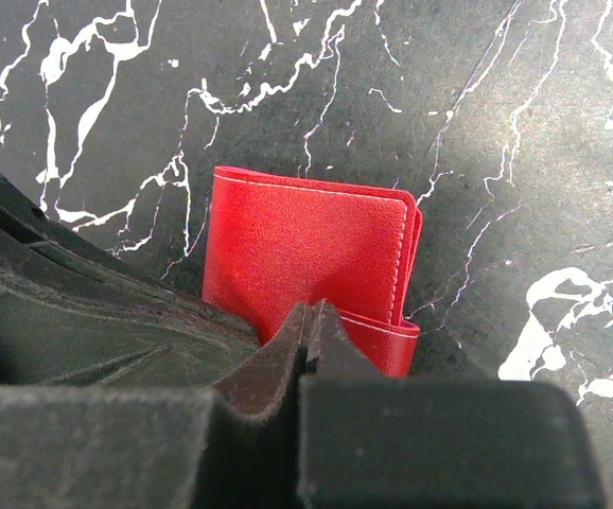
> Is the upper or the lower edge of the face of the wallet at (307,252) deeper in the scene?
Lower.
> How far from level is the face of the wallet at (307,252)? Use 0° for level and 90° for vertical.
6 degrees.
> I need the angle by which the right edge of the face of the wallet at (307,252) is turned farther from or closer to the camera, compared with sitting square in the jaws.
17 degrees closer.
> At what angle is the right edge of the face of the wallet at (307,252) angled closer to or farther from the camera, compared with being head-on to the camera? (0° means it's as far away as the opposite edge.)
20 degrees closer.
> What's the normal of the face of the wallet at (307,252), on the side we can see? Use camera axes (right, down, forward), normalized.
[-0.33, 0.25, -0.91]
